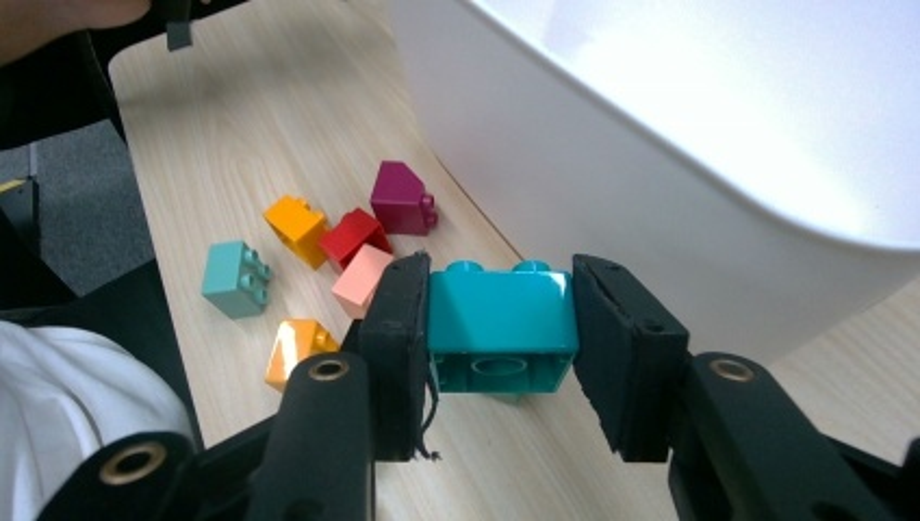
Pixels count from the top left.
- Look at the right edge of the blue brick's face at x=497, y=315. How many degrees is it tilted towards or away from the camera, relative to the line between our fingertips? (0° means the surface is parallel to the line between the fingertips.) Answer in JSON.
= {"direction": "towards", "degrees": 1}
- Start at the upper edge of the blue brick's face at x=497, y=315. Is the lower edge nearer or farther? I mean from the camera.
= nearer
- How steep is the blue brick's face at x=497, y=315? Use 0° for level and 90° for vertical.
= 6°
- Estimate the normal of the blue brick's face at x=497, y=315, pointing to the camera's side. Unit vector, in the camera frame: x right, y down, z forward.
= x=0.00, y=-0.47, z=-0.88
